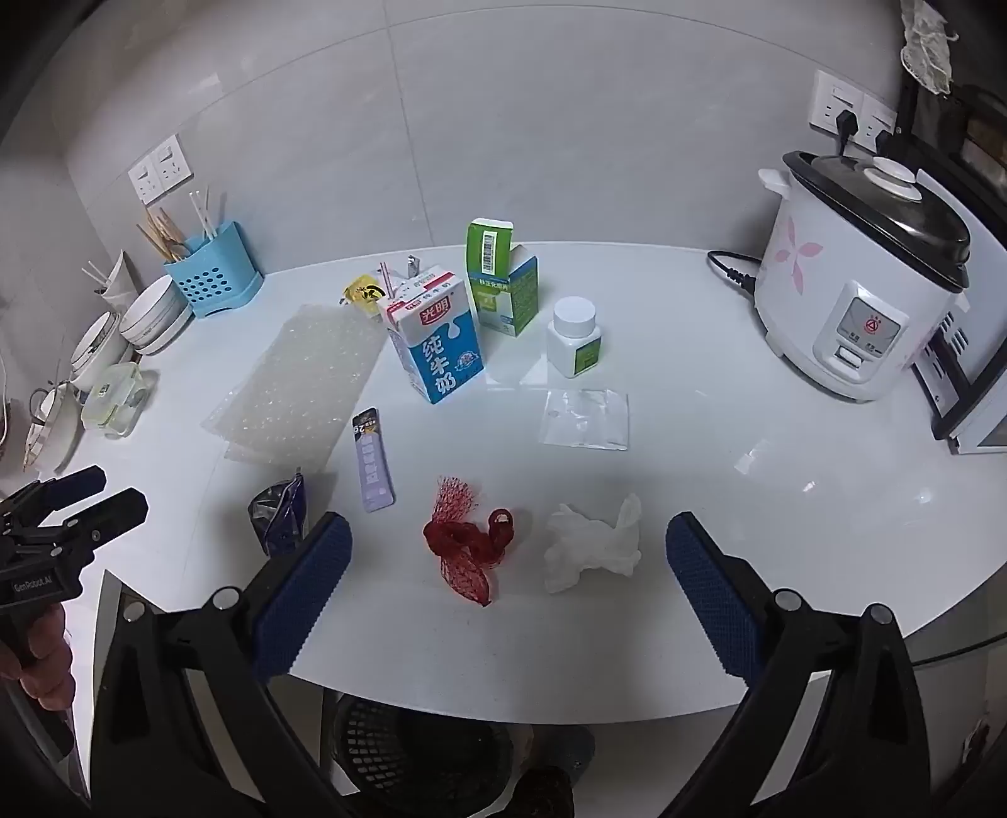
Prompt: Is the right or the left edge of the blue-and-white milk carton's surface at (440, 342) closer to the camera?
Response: the left edge

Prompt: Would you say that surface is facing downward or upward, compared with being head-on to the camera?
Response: down

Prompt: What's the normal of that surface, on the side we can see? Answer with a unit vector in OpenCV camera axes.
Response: [0.65, 0.56, -0.52]

